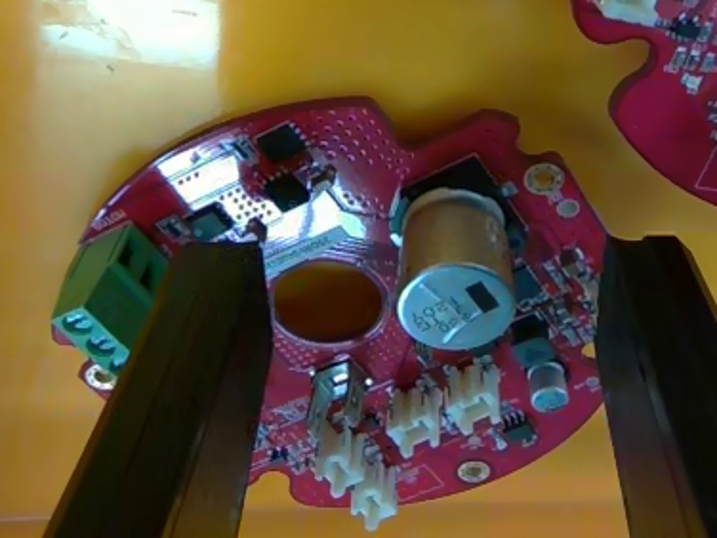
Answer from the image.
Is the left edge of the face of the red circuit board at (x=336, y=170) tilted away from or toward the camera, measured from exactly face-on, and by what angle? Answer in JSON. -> {"direction": "away", "degrees": 7}
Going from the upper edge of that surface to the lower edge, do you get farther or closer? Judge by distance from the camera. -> Farther.
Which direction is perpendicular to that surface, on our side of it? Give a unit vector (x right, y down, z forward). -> x=-0.06, y=0.72, z=-0.69
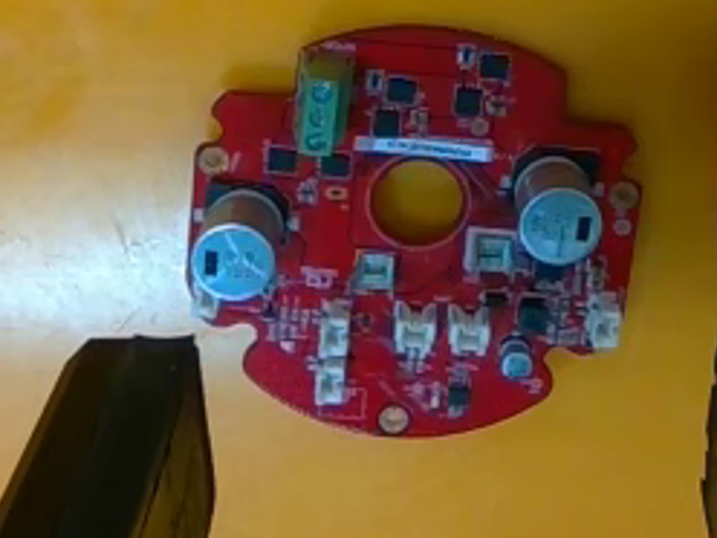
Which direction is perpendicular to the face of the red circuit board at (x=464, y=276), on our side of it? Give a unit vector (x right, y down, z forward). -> x=-0.05, y=0.49, z=-0.87
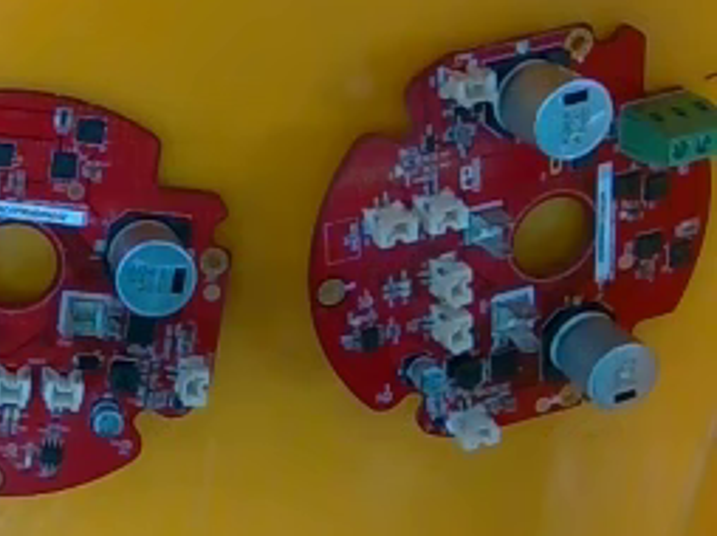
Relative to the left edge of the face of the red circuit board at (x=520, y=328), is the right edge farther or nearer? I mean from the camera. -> Farther.
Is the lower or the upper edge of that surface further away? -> Lower.
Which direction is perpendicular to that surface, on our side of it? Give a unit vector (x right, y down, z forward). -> x=0.43, y=0.42, z=-0.80
